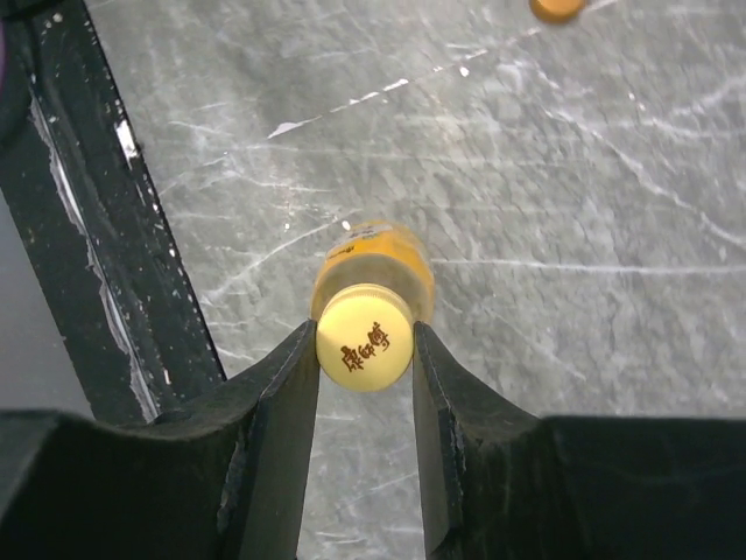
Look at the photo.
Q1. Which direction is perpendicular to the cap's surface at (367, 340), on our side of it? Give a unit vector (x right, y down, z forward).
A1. x=-0.08, y=0.03, z=-1.00

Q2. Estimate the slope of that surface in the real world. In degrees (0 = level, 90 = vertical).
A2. 3 degrees

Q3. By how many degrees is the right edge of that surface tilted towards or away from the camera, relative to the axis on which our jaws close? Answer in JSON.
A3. {"direction": "towards", "degrees": 3}

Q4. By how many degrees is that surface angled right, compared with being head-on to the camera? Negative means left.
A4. -5

